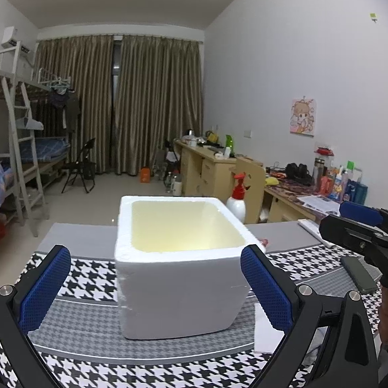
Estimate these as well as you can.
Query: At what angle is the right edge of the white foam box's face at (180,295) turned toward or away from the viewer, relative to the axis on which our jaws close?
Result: 5 degrees away
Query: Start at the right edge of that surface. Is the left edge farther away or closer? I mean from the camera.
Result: closer
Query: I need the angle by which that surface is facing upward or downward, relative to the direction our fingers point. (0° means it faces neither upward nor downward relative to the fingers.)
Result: 3 degrees down
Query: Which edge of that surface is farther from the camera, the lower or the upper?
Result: lower
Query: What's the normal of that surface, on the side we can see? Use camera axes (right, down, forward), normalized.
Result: [0.28, 0.34, -0.90]
